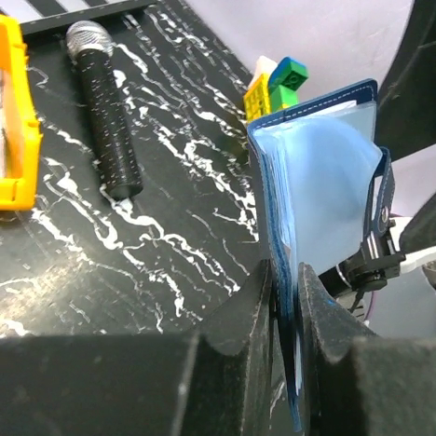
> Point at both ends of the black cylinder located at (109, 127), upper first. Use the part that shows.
(91, 48) and (126, 198)
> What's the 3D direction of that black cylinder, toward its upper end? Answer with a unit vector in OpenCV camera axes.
[-0.26, -0.92, 0.28]
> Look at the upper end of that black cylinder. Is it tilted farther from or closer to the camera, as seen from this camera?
farther from the camera
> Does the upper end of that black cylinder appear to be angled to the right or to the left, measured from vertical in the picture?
to the left
